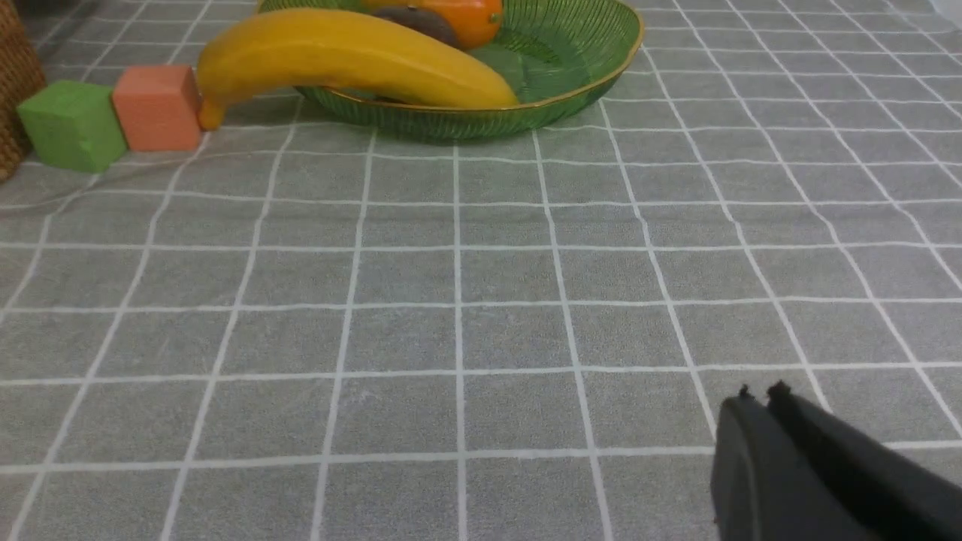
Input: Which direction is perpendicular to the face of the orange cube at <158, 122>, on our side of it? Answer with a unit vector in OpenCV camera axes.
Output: x=0.14, y=0.64, z=-0.75
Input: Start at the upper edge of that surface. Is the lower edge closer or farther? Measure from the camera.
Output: Farther
